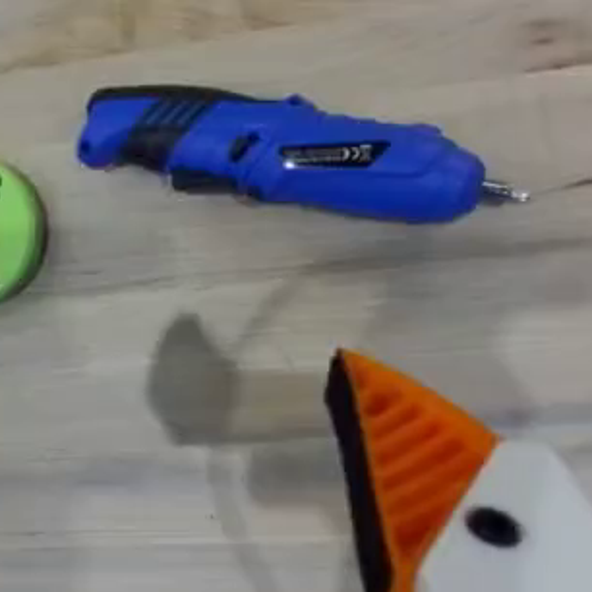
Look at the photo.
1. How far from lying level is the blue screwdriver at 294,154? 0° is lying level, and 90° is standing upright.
2 degrees
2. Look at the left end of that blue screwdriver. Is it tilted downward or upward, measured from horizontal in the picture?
upward
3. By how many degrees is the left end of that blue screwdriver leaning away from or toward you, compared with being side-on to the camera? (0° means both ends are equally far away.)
away from me by 5 degrees
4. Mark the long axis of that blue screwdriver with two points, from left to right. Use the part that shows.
82,115 and 527,198
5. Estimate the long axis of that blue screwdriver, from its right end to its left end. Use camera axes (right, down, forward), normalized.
[-0.97, -0.24, 0.04]
